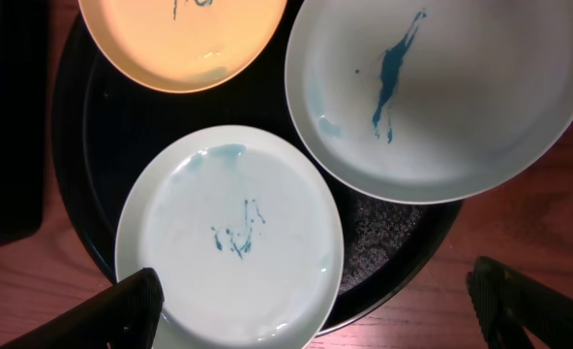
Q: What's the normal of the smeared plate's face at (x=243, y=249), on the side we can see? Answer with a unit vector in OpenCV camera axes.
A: [-0.28, -0.04, -0.96]
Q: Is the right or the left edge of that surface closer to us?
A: right
